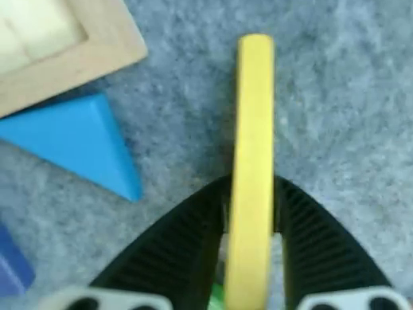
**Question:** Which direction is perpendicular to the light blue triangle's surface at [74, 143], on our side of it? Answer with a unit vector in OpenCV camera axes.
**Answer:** [-0.15, 0.48, -0.86]

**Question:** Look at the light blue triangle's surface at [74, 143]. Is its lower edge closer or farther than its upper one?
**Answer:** Farther

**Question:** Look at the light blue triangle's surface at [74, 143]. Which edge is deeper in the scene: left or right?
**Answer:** Left

